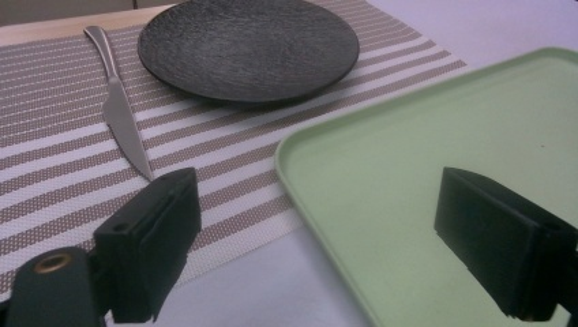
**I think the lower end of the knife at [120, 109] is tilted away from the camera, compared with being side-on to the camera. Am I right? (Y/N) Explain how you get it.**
Ends: lower [140, 183]; upper [97, 25]
Axis, upper to lower (right, down, forward): (0.47, 0.71, -0.52)
Result: N

